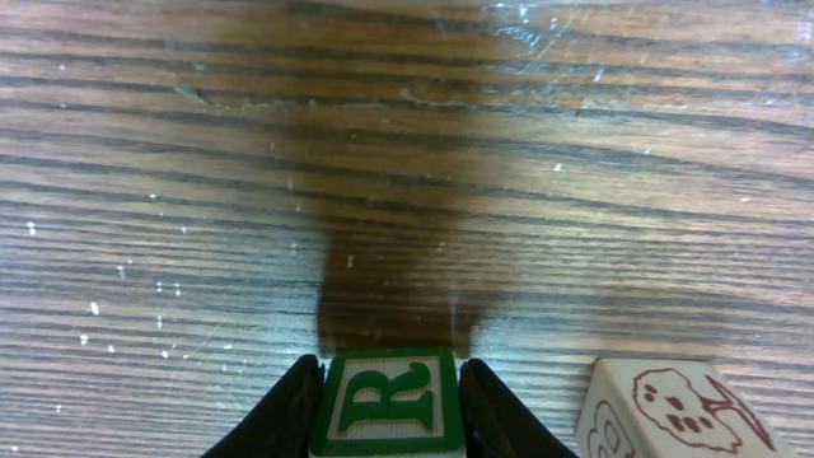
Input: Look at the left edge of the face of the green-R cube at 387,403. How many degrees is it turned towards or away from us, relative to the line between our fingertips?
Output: Away from us by 4°.
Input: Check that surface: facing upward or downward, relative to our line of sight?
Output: Upward.
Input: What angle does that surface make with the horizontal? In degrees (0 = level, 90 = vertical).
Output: 89°.
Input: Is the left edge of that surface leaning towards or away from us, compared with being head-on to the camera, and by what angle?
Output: Away from us by 7°.
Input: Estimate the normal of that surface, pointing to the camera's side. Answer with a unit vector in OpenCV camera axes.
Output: [-0.06, -0.93, -0.37]
